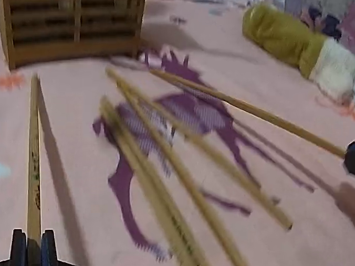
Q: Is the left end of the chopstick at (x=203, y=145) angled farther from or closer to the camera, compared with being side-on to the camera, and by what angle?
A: 17 degrees farther from the camera.
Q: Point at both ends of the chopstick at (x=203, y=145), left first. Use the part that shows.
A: (x=106, y=70) and (x=291, y=228)
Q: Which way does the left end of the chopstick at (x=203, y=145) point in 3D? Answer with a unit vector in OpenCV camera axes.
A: x=-0.74, y=-0.59, z=0.33
